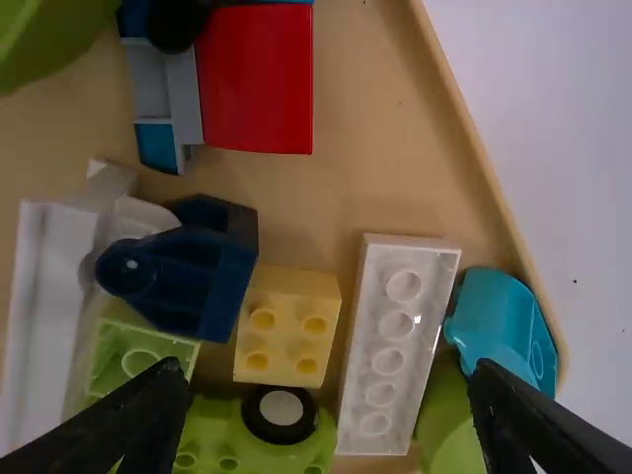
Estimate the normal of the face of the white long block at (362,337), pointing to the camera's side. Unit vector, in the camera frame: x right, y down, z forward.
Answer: x=0.02, y=0.33, z=-0.94
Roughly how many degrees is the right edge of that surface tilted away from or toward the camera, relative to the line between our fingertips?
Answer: 2 deg away
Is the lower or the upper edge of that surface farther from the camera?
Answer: lower
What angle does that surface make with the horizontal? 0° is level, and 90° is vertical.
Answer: 4 deg
